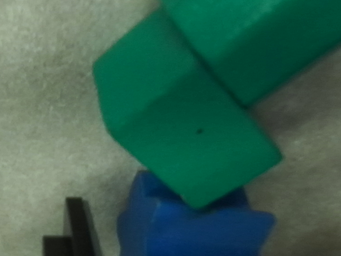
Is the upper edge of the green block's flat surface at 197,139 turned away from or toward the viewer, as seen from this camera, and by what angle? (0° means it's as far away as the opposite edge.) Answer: toward by 37 degrees
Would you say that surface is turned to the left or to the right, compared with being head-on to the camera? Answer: right
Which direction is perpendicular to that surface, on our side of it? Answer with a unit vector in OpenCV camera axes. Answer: [0.21, 0.56, -0.80]
